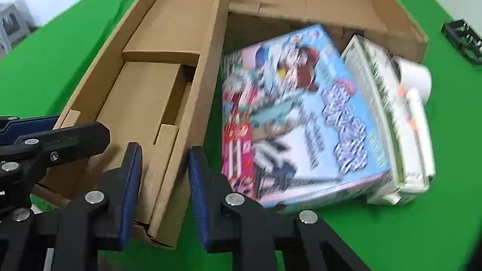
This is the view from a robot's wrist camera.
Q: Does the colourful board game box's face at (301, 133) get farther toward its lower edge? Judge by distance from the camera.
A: no
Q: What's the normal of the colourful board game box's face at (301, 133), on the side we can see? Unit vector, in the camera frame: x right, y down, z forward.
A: x=-0.27, y=-0.56, z=-0.78
